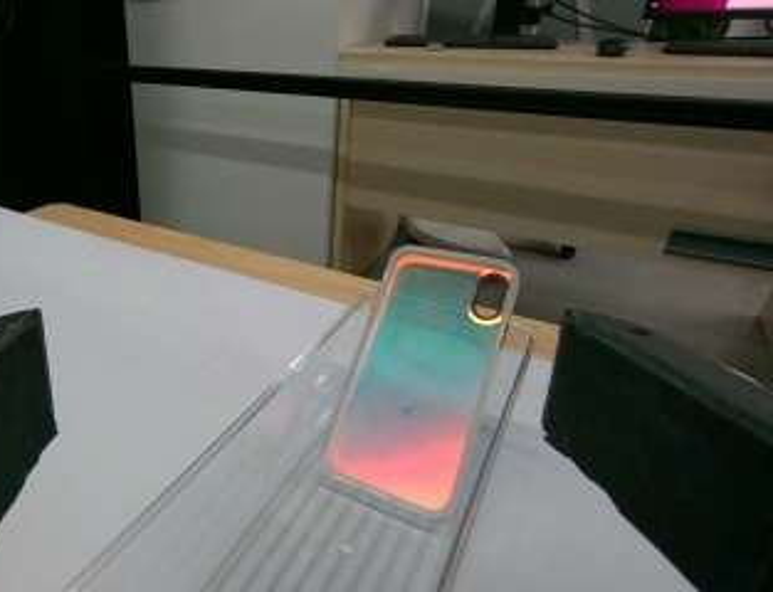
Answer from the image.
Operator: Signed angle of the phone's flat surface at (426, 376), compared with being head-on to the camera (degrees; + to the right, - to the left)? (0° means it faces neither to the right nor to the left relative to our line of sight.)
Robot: -2
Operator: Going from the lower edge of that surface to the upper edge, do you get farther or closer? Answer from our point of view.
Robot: Farther.
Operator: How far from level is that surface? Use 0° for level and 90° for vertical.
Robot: 41 degrees.
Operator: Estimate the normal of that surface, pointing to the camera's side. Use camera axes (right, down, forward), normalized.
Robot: x=-0.10, y=-0.38, z=-0.92
